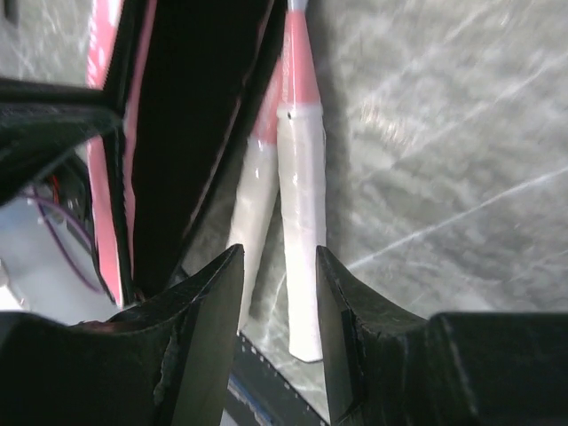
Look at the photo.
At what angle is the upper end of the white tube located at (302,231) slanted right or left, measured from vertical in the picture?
1° left
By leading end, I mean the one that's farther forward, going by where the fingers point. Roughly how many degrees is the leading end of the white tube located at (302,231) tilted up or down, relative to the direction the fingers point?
58° up
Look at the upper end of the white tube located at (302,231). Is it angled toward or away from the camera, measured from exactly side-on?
Toward
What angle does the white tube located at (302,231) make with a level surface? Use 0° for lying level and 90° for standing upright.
2°
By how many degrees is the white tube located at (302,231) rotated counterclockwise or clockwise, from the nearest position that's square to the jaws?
1° counterclockwise
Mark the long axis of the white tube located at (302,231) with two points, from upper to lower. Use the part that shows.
(300,105) and (304,361)
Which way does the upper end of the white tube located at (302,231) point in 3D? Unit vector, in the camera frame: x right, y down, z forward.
(-0.03, -0.95, -0.32)
